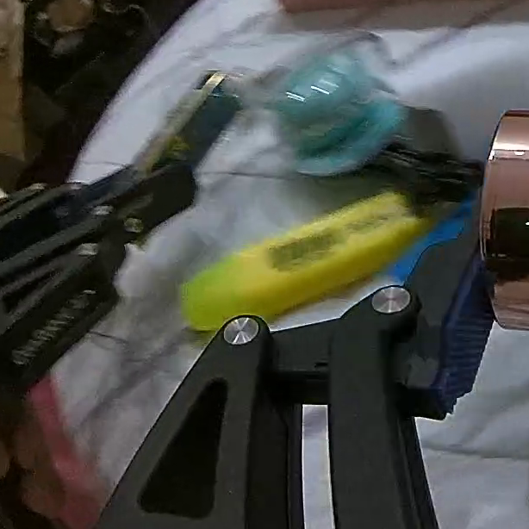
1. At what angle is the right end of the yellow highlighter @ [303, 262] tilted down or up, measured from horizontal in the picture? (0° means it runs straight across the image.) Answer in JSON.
{"direction": "up", "degrees": 23}
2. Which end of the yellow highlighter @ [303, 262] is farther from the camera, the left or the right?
Left.
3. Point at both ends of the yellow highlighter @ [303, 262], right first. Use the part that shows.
[426, 210] and [182, 311]
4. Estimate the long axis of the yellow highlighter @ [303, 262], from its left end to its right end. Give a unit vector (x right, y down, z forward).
(0.86, -0.37, -0.35)
